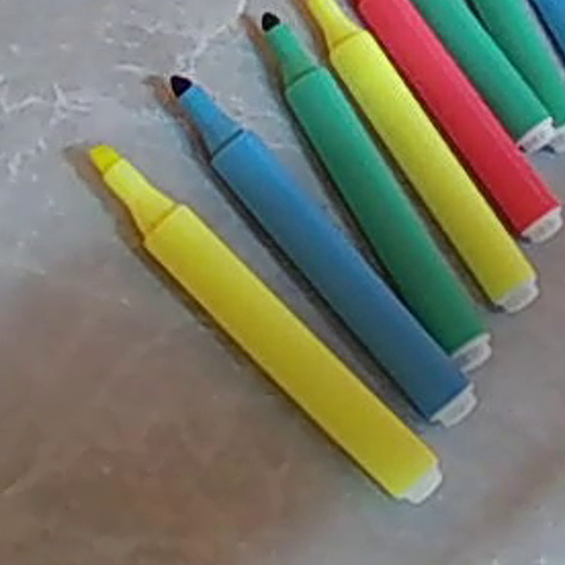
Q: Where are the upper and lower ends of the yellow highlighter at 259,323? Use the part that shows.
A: 91,149 and 431,493
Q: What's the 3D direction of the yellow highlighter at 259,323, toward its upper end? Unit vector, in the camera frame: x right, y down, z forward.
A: x=-0.70, y=-0.71, z=-0.03
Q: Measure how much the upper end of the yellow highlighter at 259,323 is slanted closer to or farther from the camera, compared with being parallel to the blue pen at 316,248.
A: 5° closer
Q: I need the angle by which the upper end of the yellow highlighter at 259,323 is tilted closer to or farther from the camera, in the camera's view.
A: 2° closer
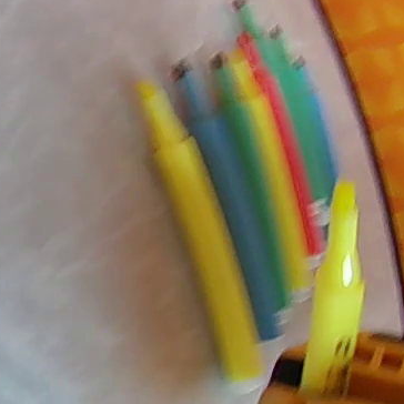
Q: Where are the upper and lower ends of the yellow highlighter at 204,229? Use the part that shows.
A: 144,81 and 248,384
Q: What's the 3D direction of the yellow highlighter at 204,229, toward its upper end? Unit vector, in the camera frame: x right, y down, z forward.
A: x=-0.32, y=-0.94, z=-0.13
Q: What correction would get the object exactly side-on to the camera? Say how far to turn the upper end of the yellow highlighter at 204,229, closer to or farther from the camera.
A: turn it 10° farther from the camera
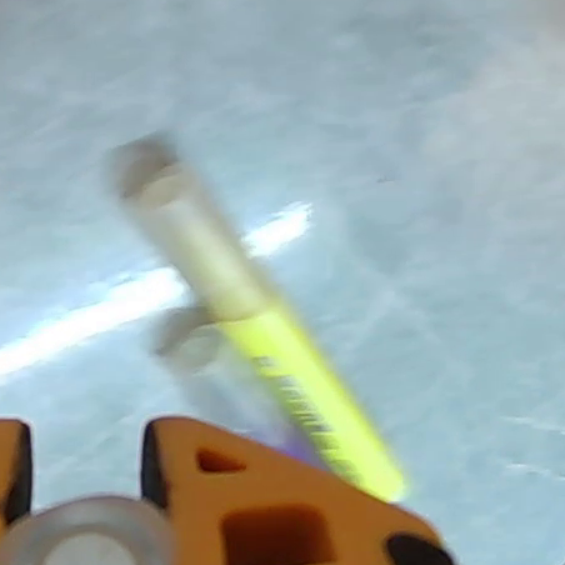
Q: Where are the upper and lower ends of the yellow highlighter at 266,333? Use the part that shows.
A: 136,155 and 392,503
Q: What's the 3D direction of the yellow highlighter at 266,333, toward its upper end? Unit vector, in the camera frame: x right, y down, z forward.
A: x=-0.47, y=-0.67, z=-0.58
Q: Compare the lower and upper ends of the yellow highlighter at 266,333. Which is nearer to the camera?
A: upper
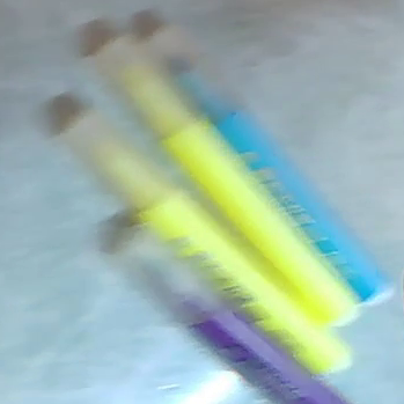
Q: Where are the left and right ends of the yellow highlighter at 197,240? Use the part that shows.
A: 54,99 and 342,369
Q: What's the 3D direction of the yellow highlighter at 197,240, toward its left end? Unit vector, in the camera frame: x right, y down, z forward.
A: x=-0.69, y=-0.68, z=-0.25
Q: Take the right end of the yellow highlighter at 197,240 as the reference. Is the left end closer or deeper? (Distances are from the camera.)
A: closer
